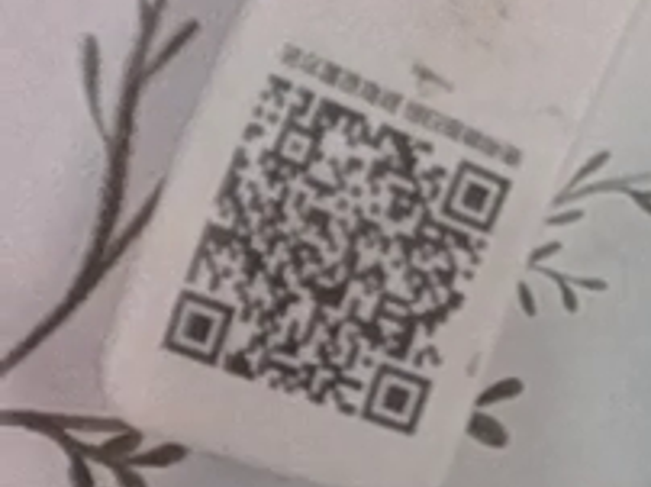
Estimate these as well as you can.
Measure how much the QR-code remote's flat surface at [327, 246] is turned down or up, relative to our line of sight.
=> 1 degree up.
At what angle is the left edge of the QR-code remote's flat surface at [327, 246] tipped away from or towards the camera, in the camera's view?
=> 6 degrees towards.
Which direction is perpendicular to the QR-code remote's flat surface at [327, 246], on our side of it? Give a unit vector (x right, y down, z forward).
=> [0.10, -0.02, -1.00]
